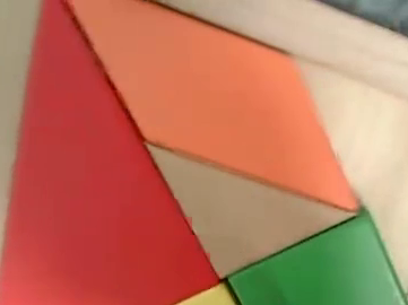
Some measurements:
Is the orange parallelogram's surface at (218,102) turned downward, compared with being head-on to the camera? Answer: Yes.
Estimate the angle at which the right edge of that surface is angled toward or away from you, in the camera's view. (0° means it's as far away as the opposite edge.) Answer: 5° toward me.
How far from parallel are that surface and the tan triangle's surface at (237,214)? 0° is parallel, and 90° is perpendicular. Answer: 1°.
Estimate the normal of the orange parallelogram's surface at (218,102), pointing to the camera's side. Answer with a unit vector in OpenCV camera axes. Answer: [-0.11, 0.24, -0.96]
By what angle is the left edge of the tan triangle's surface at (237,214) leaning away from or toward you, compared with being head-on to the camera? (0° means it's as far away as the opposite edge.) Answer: 4° away from me.
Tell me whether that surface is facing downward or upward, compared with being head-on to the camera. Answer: Downward.
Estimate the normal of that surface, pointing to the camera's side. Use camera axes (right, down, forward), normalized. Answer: [-0.12, 0.24, -0.96]
